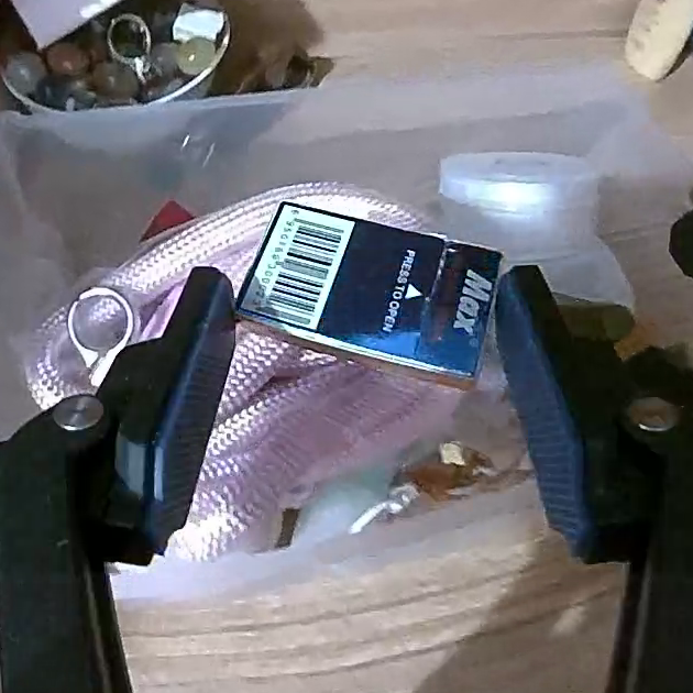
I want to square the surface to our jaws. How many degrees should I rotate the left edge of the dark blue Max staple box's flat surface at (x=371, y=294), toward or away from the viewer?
turn it 7 degrees away from the viewer
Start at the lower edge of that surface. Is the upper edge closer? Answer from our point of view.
no
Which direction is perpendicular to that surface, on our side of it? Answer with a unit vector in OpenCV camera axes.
[0.11, -0.32, -0.94]
